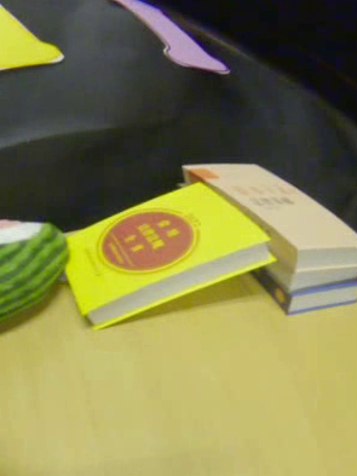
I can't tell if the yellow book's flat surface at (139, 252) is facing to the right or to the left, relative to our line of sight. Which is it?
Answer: Left
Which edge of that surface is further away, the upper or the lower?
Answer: Upper
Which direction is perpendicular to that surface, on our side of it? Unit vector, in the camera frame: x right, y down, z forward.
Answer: [-0.25, -0.74, -0.63]
